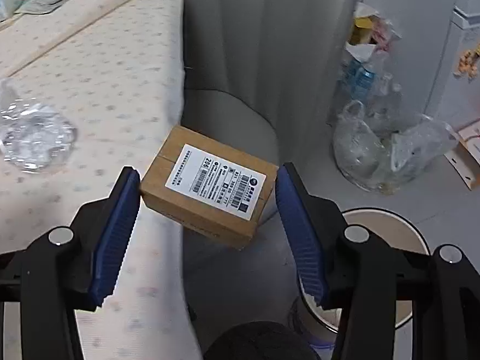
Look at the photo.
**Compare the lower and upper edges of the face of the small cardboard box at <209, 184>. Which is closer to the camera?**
lower

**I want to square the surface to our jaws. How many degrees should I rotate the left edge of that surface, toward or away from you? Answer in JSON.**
{"turn": "away", "degrees": 2}

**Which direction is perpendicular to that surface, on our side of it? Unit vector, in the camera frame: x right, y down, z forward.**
[0.13, -0.34, -0.93]

